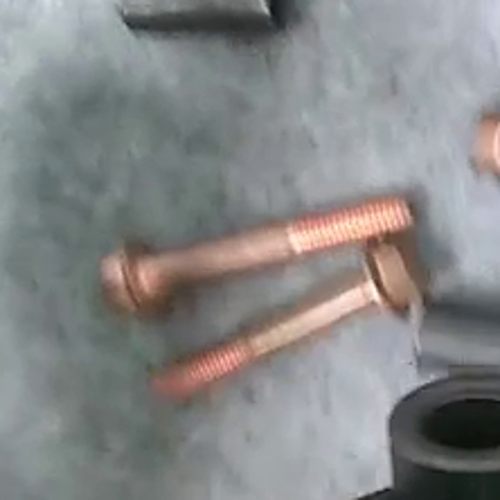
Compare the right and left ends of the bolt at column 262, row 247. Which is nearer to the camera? The right end
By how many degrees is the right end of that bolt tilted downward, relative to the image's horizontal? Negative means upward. -15
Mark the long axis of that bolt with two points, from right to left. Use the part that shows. column 410, row 208 and column 103, row 289
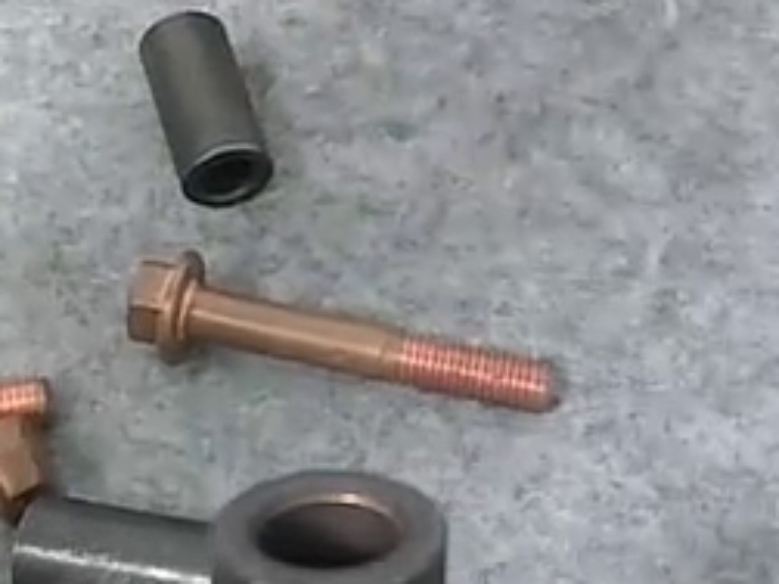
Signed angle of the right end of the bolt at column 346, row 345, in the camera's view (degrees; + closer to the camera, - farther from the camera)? 6
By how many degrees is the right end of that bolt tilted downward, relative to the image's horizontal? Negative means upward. 12
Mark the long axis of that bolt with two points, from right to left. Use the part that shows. column 558, row 392 and column 128, row 297
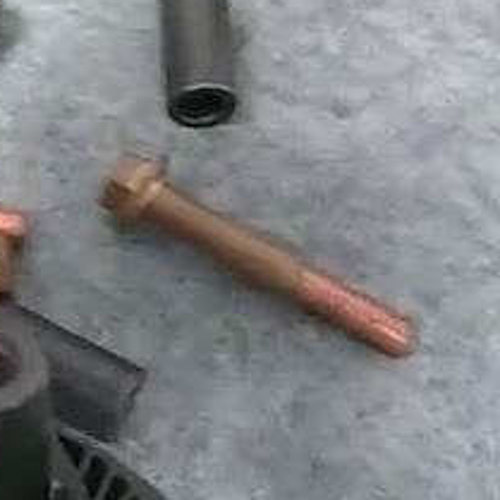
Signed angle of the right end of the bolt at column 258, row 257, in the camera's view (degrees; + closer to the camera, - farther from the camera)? -3
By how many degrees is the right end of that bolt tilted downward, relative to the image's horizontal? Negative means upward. 29
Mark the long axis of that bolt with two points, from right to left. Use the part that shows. column 415, row 344 and column 110, row 176
